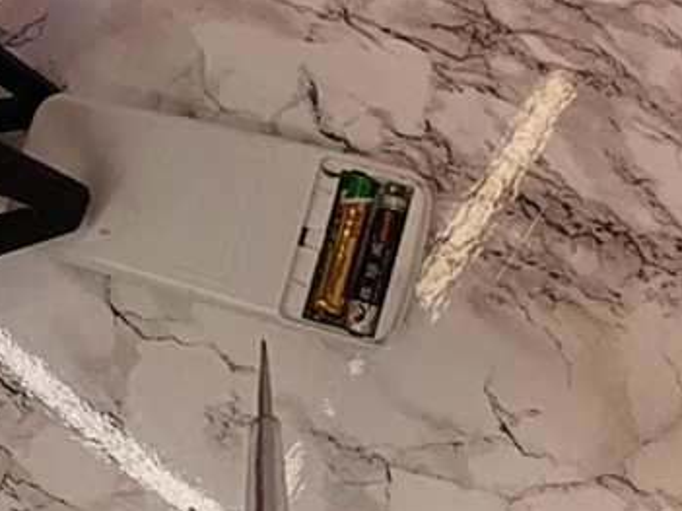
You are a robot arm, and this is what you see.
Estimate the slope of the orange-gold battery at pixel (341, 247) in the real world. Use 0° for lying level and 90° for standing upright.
1°

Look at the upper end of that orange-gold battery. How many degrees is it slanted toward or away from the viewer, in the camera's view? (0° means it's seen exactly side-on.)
6° away

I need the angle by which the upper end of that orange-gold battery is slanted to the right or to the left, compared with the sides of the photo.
14° right

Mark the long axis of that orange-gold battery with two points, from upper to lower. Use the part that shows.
(360, 172) and (321, 322)

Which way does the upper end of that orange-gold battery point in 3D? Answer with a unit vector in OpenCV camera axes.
(0.25, -0.96, 0.09)

